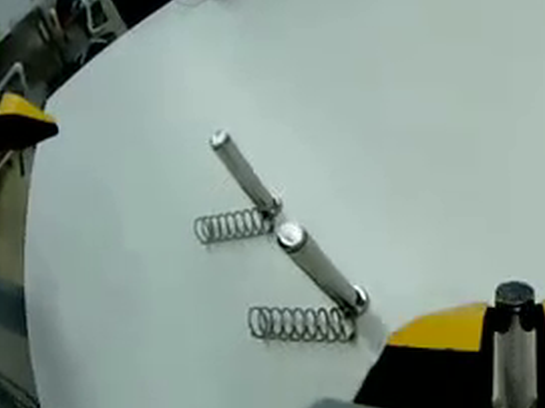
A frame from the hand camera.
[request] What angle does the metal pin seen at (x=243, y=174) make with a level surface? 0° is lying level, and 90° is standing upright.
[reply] 89°
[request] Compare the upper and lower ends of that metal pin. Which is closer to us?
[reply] Upper
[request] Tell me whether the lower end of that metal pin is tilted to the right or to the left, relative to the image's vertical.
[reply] Right
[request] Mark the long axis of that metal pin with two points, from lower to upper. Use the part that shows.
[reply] (x=274, y=214) and (x=214, y=133)
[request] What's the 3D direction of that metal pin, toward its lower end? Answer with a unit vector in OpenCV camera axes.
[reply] (0.49, 0.59, 0.65)
